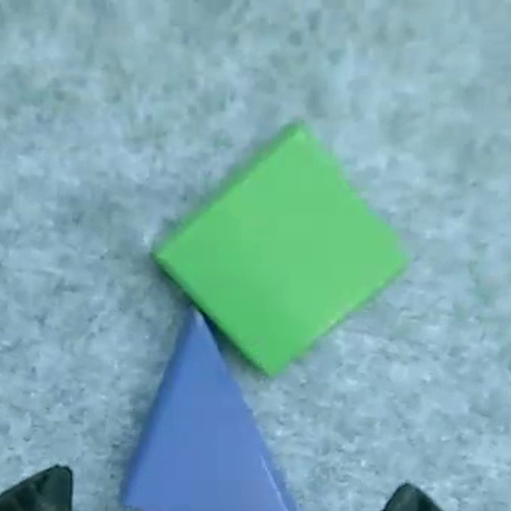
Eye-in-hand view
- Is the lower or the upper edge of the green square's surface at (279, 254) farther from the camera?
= the lower edge
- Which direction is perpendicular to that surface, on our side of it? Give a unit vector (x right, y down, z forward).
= x=0.16, y=0.18, z=-0.97
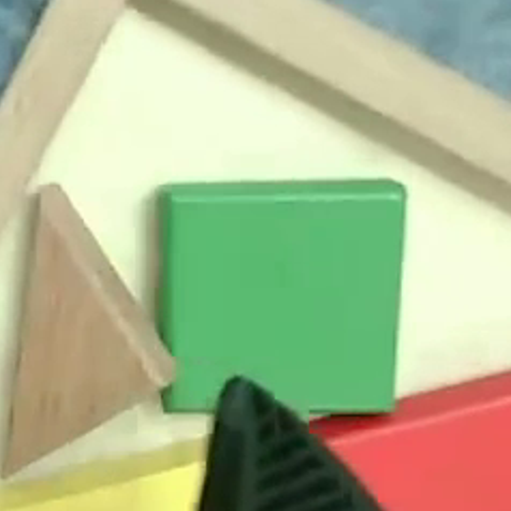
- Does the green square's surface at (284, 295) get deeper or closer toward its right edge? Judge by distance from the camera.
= deeper
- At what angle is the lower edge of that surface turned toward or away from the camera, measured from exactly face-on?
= 16 degrees away from the camera
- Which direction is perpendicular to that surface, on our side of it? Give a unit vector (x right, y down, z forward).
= x=0.18, y=0.23, z=-0.96
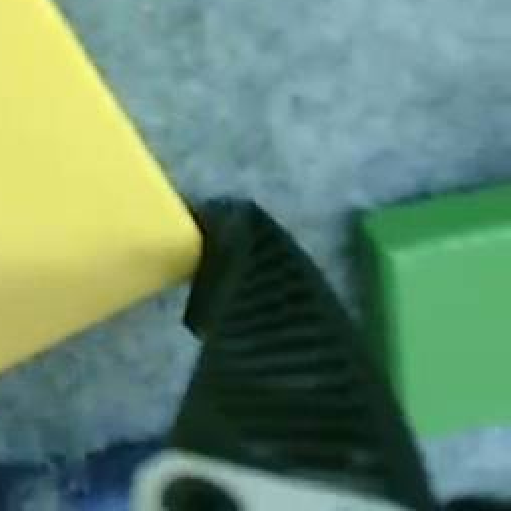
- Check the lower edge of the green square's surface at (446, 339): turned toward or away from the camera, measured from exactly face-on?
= away from the camera
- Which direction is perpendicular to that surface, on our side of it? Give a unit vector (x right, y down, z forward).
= x=0.28, y=0.64, z=-0.72
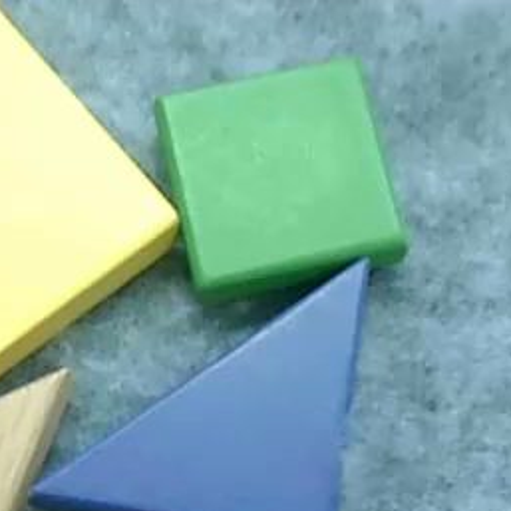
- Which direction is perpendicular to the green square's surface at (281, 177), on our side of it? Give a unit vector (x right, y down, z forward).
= x=0.06, y=-0.44, z=-0.90
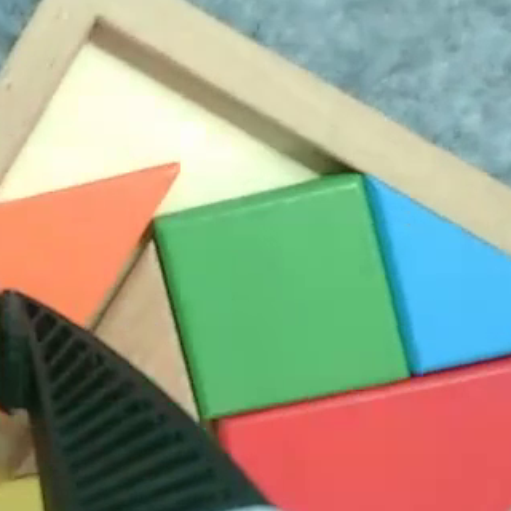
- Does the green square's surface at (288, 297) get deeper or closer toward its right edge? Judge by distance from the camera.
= deeper
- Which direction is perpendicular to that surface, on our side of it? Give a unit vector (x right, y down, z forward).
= x=0.24, y=0.14, z=-0.96
